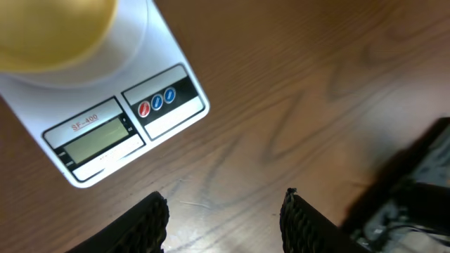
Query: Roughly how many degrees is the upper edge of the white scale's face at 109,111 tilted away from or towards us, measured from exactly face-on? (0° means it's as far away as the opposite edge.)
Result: 0°.
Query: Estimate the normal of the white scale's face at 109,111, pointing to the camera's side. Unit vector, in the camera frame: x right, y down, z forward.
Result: [0.40, 0.06, -0.92]
